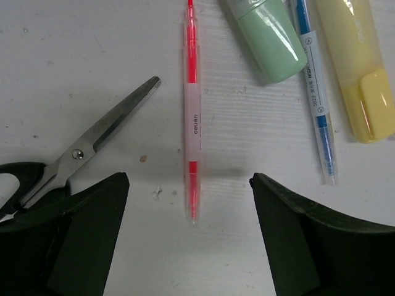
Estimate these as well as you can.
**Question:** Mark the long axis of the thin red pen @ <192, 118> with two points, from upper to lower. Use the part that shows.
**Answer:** <191, 0> and <194, 224>

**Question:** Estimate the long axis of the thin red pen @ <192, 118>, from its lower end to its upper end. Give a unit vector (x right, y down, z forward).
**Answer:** [-0.01, -0.95, -0.32]

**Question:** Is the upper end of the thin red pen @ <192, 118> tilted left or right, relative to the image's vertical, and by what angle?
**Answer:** Left by 1 degree.

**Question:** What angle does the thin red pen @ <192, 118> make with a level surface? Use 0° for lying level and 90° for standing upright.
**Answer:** 0 degrees.

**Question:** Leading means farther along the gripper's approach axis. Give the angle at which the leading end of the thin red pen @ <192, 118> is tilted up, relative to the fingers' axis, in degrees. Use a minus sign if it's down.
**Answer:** 58

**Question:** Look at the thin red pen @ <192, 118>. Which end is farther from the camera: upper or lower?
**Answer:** Lower.

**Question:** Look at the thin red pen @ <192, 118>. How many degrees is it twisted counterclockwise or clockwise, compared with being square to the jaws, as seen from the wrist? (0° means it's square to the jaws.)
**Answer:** 0 degrees.

